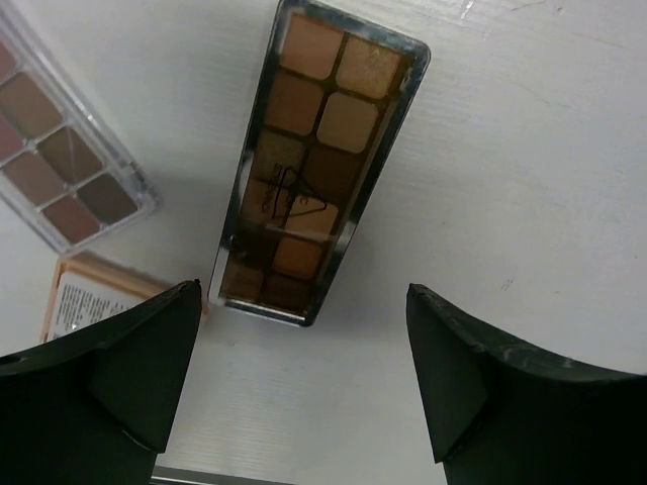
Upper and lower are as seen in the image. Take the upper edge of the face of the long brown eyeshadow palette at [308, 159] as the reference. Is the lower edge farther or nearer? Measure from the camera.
Farther.

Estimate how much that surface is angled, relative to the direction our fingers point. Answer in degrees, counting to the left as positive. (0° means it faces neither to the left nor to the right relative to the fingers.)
0

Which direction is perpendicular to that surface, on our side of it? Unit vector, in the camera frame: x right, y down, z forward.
x=0.00, y=0.51, z=-0.86

